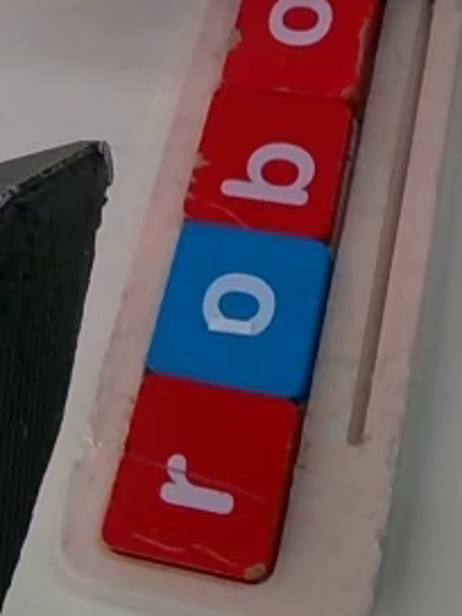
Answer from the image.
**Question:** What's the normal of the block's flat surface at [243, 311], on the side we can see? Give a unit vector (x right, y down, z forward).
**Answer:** (-0.20, -0.25, -0.95)

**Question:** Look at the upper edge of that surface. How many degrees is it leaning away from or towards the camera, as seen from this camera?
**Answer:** Away by 14 degrees

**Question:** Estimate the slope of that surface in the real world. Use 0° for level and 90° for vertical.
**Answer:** 1 degree

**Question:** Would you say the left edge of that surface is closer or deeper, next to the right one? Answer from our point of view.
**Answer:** Deeper

